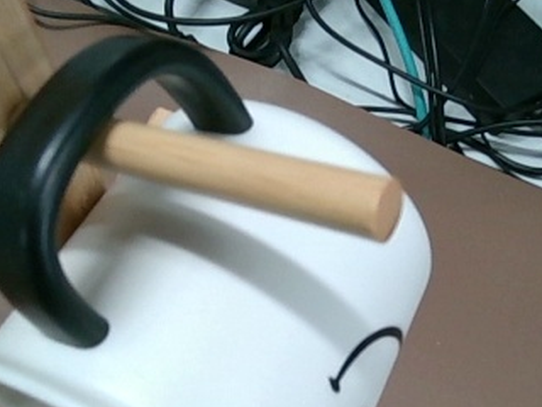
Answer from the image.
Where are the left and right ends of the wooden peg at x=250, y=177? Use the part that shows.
x=91, y=137 and x=400, y=214
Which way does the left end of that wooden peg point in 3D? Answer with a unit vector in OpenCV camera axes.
(-0.79, -0.21, 0.57)
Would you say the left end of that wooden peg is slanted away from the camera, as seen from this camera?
Yep.
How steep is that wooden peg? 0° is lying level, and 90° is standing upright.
23 deg.
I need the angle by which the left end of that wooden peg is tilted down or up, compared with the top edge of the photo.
14 deg up.
